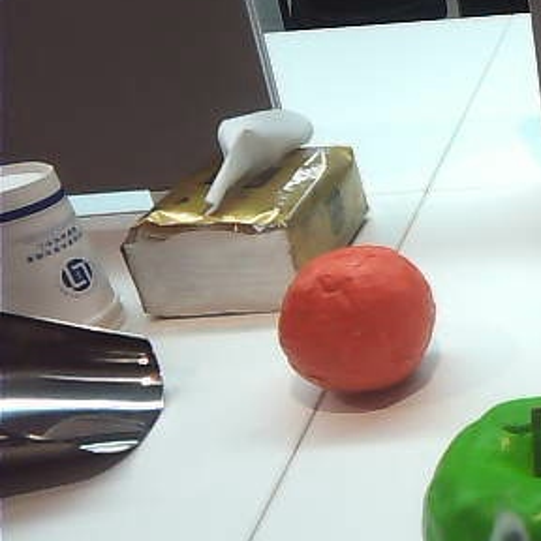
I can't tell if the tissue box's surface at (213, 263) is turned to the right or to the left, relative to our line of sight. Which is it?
To the left
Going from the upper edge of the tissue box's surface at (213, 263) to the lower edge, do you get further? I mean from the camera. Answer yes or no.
Yes
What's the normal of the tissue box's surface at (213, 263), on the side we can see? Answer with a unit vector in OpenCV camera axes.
x=-0.35, y=0.47, z=-0.81
